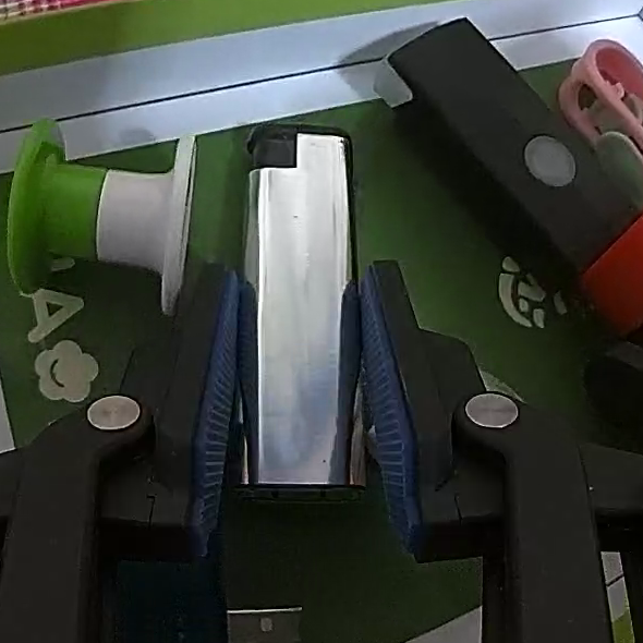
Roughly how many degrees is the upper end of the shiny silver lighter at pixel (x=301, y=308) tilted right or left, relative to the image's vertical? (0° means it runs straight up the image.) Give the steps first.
Ends: upper (x=305, y=124); lower (x=297, y=490)
Result: Right by 1°.
